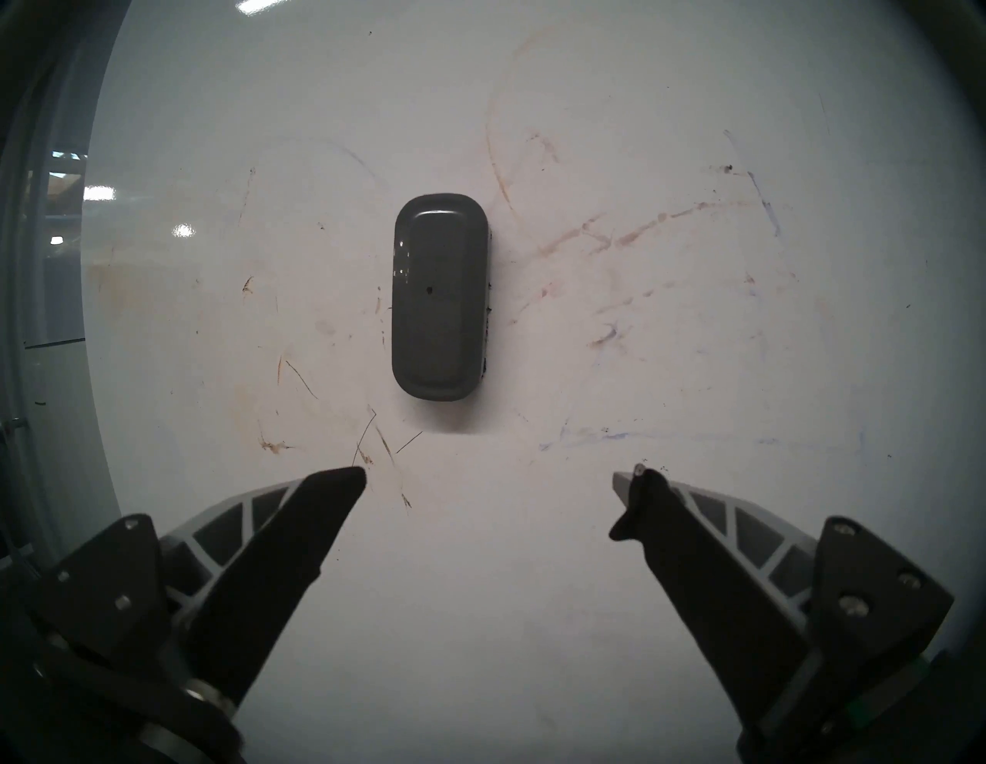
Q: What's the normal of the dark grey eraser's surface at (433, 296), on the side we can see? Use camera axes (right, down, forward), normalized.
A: (-0.20, 0.19, -0.96)
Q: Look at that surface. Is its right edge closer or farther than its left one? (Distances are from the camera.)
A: closer
